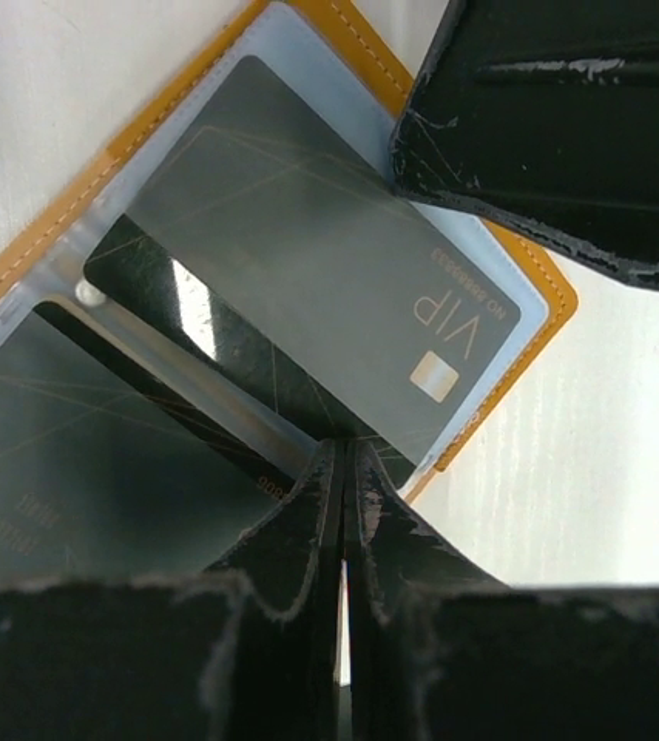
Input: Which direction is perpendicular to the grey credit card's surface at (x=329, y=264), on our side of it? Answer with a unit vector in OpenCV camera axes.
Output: x=0.34, y=0.13, z=-0.93
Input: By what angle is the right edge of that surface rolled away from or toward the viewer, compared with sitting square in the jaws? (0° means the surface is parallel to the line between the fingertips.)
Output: Away from the viewer by 22°
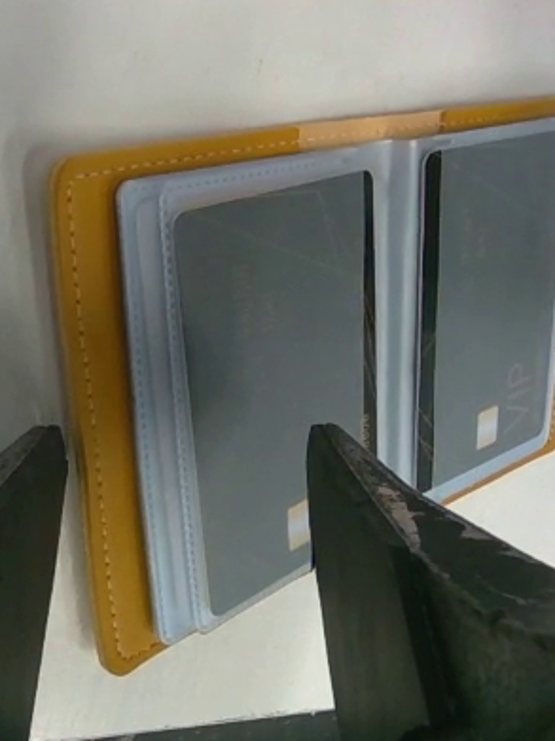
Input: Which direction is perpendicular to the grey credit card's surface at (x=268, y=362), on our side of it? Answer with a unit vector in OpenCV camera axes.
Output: x=0.63, y=0.21, z=-0.75
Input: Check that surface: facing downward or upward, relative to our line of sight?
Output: Downward
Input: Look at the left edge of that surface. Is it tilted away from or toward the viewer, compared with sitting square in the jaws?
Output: Toward the viewer
